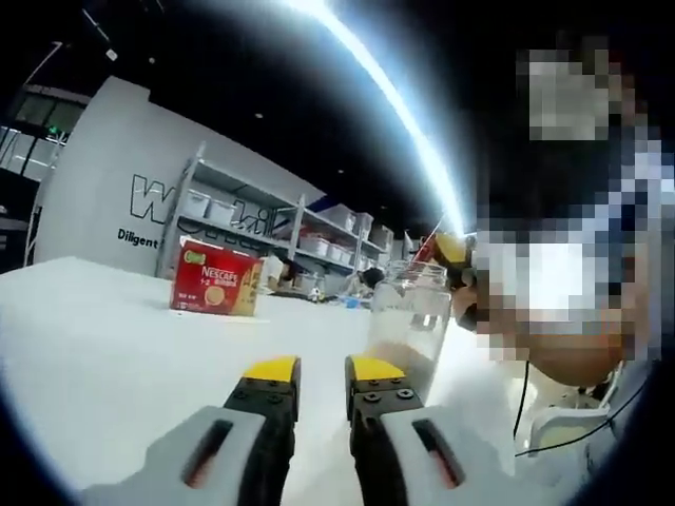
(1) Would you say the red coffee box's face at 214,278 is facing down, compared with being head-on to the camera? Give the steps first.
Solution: Normal (right, down, forward): (0.79, 0.07, -0.61)
Result: yes
